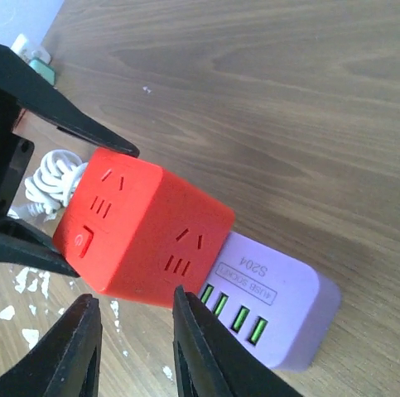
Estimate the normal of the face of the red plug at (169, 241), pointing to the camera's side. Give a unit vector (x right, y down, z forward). x=0.69, y=0.26, z=-0.67
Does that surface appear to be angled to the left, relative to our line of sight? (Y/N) N
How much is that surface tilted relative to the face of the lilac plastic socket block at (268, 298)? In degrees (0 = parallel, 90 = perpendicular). 87°
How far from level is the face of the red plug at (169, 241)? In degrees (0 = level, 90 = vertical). 88°
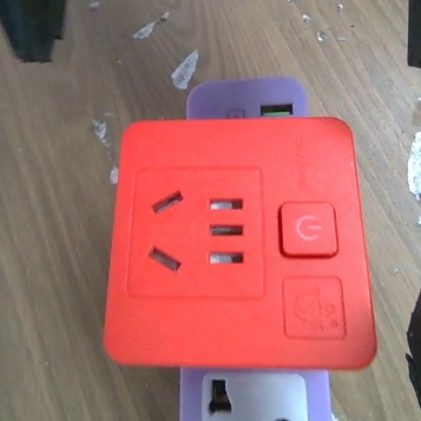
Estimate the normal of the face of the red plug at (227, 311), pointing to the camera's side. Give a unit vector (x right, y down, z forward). x=-0.08, y=-0.27, z=-0.96
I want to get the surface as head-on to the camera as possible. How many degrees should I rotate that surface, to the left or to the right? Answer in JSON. {"turn": "right", "degrees": 3}
